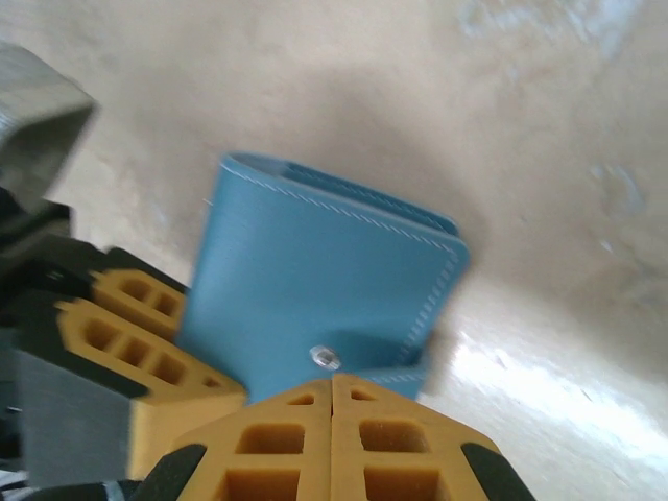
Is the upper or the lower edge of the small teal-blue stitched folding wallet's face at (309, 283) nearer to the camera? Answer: upper
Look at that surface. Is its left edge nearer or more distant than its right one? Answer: more distant
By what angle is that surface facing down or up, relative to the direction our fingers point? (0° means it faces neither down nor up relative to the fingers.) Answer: up by 3 degrees
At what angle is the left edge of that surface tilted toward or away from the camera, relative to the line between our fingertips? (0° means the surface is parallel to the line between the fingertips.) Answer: away by 5 degrees
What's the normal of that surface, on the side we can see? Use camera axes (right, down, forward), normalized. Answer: x=-0.09, y=0.40, z=-0.91
